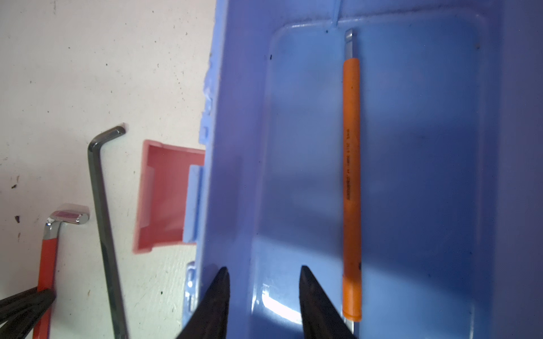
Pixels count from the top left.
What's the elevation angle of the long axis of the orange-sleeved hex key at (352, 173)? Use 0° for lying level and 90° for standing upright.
0°
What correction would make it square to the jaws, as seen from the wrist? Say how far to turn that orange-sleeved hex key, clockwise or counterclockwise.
Turn it 2° counterclockwise
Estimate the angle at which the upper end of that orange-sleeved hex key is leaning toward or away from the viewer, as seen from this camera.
4° away from the viewer
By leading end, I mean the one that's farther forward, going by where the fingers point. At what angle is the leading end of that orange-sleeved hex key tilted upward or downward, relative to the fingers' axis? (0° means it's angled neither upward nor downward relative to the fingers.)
60° upward
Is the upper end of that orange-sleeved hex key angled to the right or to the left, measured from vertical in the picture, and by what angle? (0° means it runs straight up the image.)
0°
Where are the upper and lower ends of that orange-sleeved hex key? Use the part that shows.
(351, 29) and (352, 321)
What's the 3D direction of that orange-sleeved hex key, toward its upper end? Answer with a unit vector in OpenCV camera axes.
(0.02, -1.00, 0.06)
